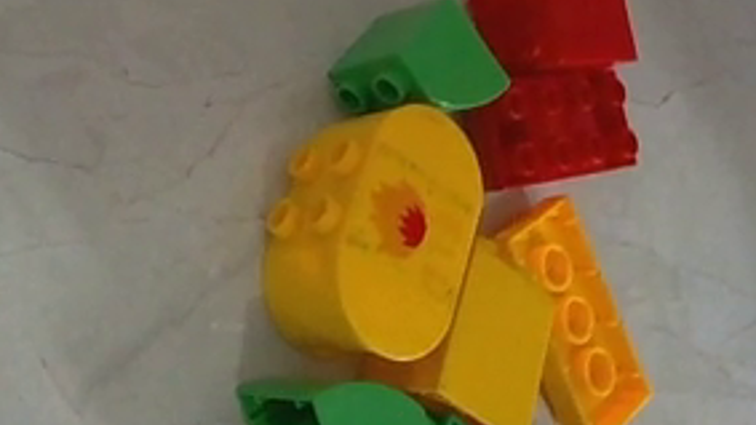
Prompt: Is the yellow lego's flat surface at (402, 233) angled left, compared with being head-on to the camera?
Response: no

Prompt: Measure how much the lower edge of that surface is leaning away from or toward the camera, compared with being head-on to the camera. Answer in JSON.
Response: {"direction": "toward", "degrees": 7}

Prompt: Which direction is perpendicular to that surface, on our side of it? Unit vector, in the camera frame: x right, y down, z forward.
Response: [0.63, -0.10, -0.77]

